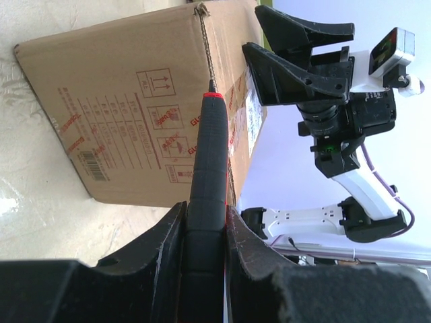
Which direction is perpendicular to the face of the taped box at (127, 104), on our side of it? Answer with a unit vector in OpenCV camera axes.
(-0.27, 0.55, -0.79)

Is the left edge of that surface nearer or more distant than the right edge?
More distant

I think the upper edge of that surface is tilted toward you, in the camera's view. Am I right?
Yes

